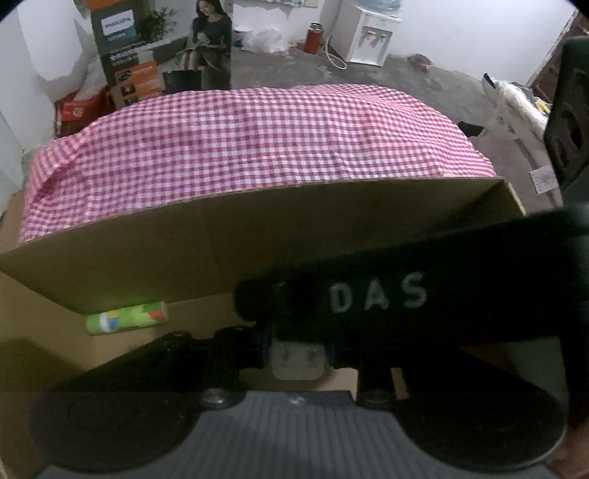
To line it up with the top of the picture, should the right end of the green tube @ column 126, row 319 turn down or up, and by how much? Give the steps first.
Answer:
Ends: right column 167, row 310; left column 85, row 328
Result: turn it 12° down
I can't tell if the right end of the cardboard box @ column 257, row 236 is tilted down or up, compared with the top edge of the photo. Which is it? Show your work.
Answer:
Ends: right column 519, row 193; left column 4, row 294
Result: up
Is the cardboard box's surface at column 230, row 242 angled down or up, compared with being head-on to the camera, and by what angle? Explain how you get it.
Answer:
Normal (right, down, forward): (0.25, 0.84, -0.48)
Result: 59° down
